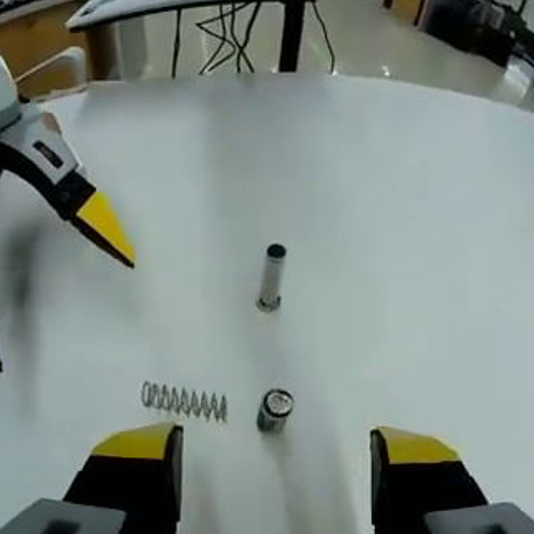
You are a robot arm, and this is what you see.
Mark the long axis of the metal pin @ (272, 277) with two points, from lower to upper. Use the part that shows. (266, 311) and (277, 244)
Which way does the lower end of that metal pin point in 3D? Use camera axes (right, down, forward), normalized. x=-0.07, y=0.58, z=0.81
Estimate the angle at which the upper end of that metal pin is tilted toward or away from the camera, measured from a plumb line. 1° away.
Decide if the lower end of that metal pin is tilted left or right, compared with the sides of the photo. Left.
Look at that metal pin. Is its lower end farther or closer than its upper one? Farther.
